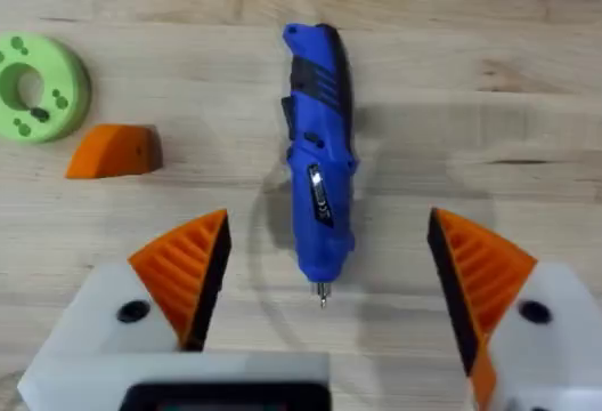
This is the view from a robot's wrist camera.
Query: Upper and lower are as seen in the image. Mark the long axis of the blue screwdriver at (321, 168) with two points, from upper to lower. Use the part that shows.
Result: (320, 23) and (323, 306)
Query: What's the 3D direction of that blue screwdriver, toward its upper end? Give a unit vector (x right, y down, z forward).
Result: x=-0.01, y=-1.00, z=-0.07
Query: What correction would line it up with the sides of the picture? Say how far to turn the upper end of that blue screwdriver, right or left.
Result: Turn it right by 1°
